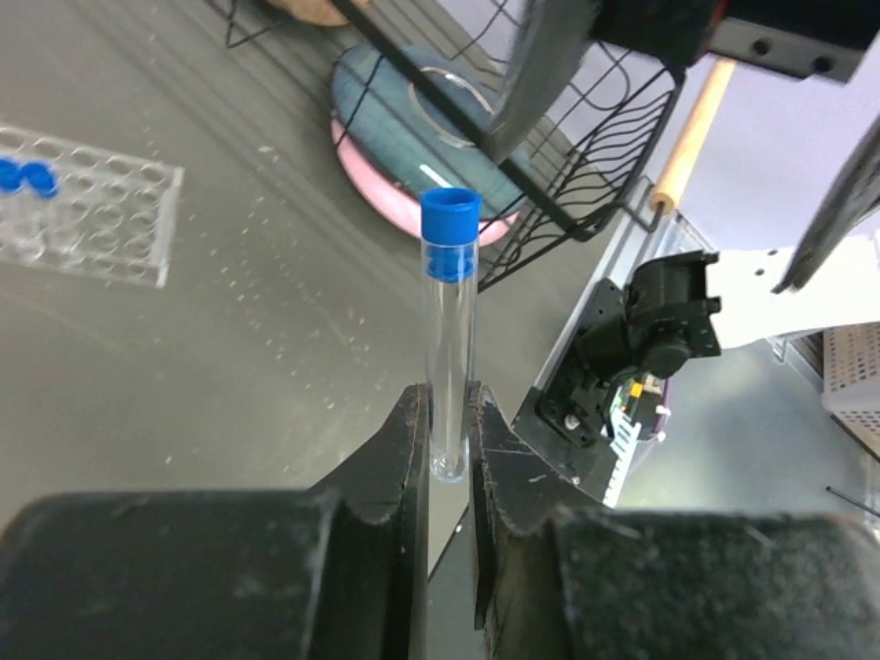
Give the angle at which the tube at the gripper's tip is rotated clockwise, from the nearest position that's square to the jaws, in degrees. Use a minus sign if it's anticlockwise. 2
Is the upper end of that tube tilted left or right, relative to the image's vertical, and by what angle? right by 1 degree
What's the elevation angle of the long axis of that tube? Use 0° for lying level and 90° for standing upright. 50 degrees
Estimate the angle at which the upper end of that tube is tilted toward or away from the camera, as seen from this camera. toward by 42 degrees
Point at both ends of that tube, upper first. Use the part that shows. (453,189) and (447,481)
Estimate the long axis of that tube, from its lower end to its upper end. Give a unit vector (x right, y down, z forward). [0.00, -0.79, -0.61]
